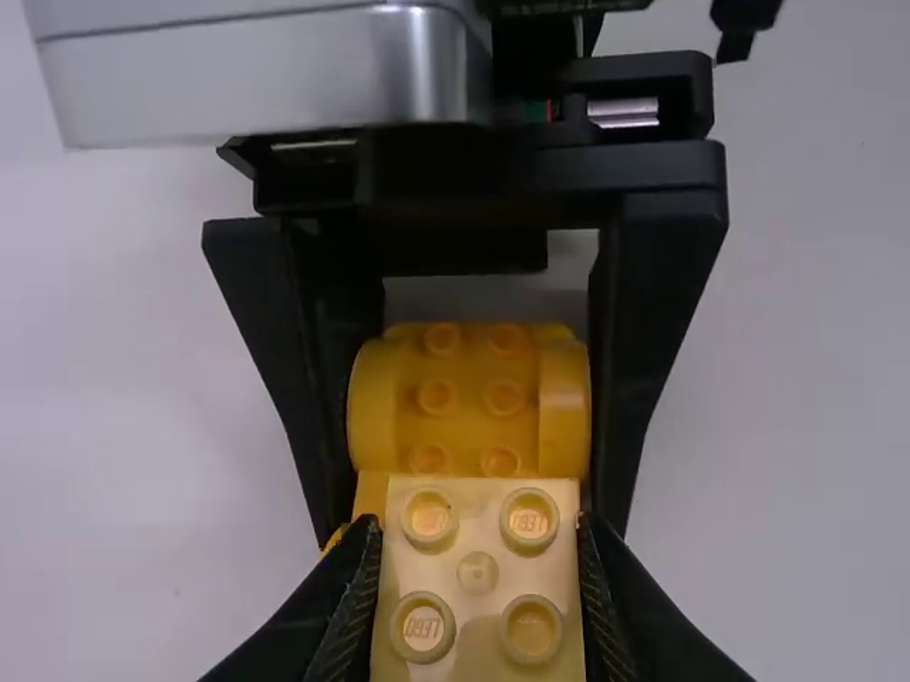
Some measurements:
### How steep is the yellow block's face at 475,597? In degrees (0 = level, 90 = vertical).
1 degree.

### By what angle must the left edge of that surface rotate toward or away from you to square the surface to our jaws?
Turn it 3 degrees toward me.

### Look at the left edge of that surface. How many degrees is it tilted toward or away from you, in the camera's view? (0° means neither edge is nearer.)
2 degrees away from me.

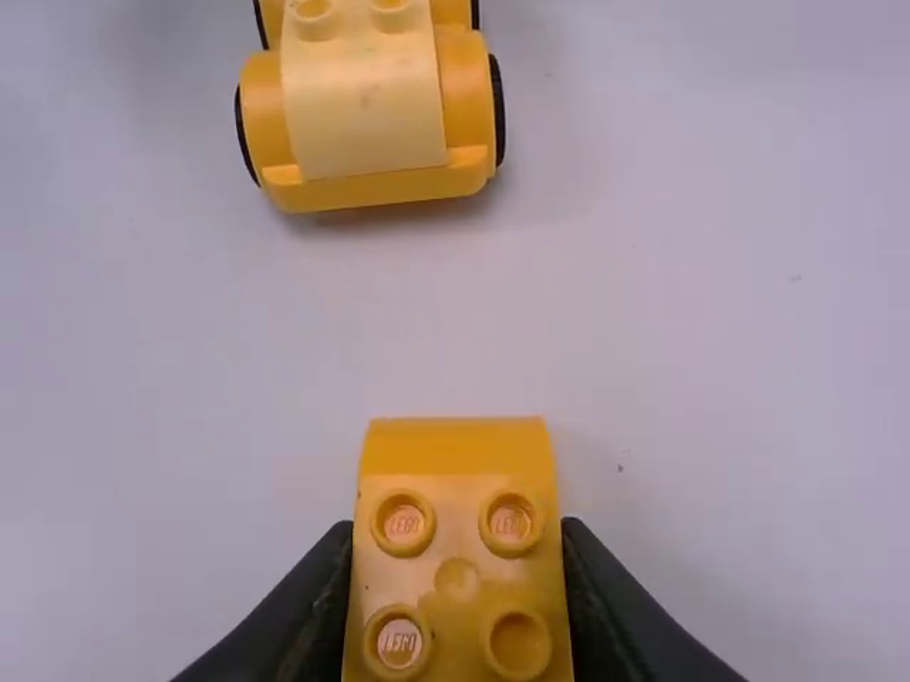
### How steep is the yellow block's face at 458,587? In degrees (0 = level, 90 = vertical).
6 degrees.

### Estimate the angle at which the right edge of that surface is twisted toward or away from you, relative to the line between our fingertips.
1 degree toward me.

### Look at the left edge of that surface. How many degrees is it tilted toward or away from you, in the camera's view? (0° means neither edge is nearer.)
2 degrees away from me.

